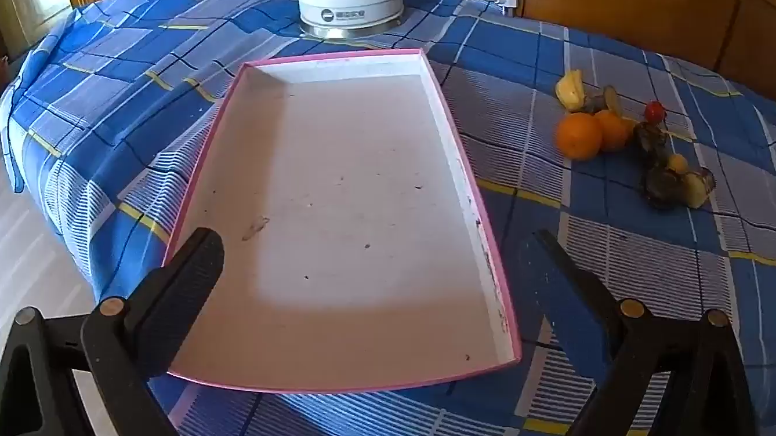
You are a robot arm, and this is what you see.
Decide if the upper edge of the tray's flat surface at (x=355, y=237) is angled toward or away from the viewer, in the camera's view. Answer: Away.
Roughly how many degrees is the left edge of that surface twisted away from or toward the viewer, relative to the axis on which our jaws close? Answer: 3 degrees away.
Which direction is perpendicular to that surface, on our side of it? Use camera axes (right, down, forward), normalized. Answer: (-0.01, -0.59, -0.81)
